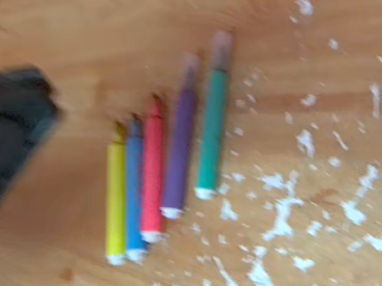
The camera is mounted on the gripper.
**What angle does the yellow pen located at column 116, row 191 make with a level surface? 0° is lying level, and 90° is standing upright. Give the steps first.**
Ends: lower column 115, row 265; upper column 116, row 122
Axis, upper to lower (right, down, forward): x=0.08, y=0.91, z=-0.41
Up: x=-0.66, y=-0.25, z=-0.71
Result: 1 degree.

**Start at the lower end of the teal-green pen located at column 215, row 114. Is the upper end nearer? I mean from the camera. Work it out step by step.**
Ends: upper column 224, row 30; lower column 206, row 199
Axis, lower to upper (right, down, forward): x=0.11, y=-0.96, z=0.25
Result: No.

